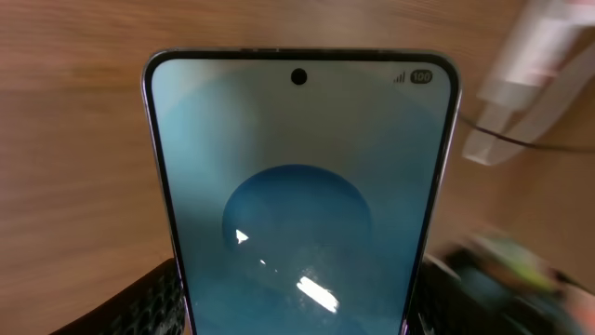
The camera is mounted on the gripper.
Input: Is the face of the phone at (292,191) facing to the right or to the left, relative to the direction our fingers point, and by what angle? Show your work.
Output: Normal (right, down, forward): x=-0.01, y=0.36, z=-0.93
Fingers: x=0.00, y=-0.44, z=0.90
Result: 0°.
